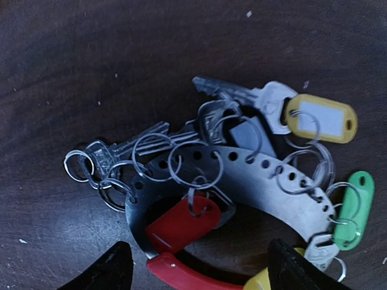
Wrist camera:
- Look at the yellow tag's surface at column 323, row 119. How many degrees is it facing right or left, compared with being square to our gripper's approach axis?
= 0 degrees
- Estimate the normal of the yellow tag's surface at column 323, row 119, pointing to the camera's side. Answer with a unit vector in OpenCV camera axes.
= [-0.02, 0.10, -0.99]
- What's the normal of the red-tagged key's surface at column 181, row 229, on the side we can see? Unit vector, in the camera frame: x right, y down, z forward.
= [-0.06, 0.12, -0.99]
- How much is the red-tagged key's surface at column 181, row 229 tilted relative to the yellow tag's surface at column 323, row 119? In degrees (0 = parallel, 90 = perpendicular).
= 3 degrees
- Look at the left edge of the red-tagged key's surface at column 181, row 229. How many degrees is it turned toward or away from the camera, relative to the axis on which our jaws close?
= Away from the camera by 2 degrees
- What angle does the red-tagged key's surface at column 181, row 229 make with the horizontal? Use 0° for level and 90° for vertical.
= 2 degrees
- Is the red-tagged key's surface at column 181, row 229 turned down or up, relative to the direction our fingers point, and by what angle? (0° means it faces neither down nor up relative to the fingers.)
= Up by 17 degrees
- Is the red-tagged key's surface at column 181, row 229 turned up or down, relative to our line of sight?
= Down
